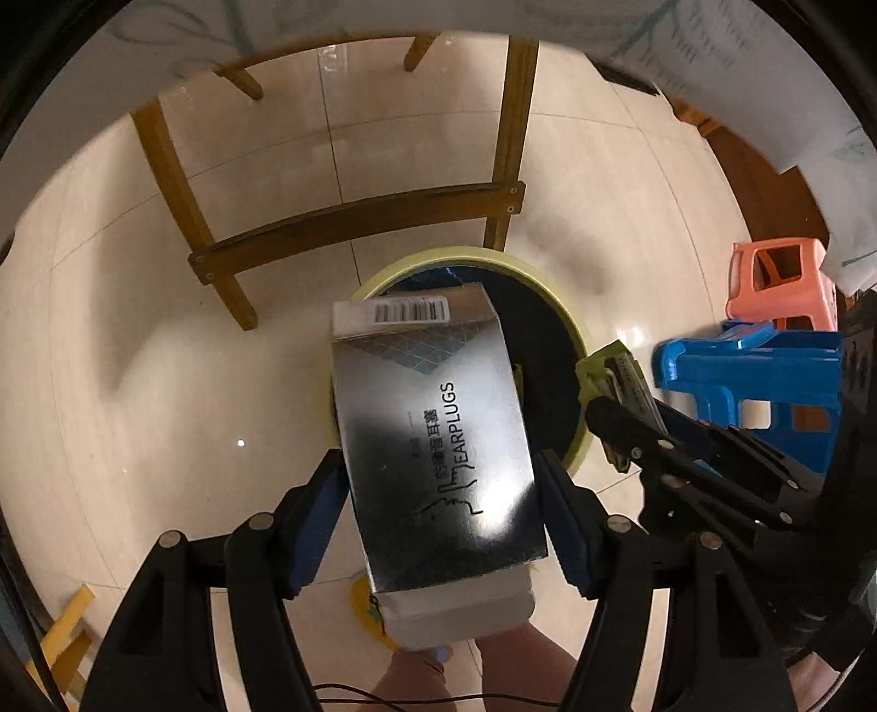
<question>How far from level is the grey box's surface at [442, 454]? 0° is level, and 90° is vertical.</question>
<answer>14 deg.</answer>
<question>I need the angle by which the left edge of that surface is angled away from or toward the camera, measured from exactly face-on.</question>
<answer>2 deg toward.</answer>
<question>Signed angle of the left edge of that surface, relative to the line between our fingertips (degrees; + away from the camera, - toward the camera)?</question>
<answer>-1</answer>
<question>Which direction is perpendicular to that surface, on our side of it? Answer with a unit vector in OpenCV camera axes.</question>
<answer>[0.03, -0.27, -0.96]</answer>
